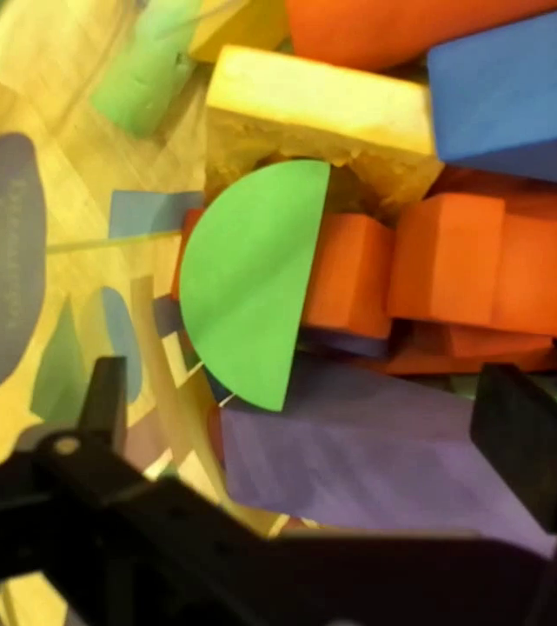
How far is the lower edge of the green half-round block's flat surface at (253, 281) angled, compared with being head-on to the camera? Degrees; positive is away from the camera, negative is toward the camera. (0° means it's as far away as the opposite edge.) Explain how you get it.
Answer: Normal (right, down, forward): [0.16, 0.01, -0.99]
Result: -2
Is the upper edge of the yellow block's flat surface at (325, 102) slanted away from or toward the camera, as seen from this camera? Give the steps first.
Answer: Normal (right, down, forward): [0.07, -0.14, -0.99]
Result: away from the camera
